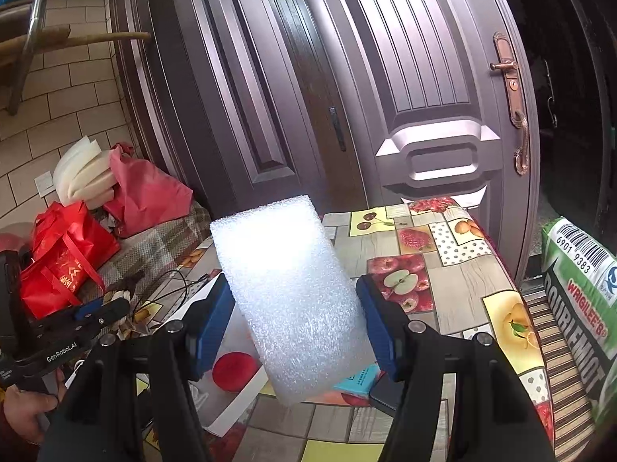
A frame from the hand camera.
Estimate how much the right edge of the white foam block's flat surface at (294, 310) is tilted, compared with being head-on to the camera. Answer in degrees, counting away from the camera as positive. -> 3
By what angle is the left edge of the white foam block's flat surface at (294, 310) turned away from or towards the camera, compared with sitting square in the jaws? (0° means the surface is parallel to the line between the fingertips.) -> 4° towards
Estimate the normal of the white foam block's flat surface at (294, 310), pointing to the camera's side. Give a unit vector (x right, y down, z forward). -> [0.11, -0.37, -0.92]
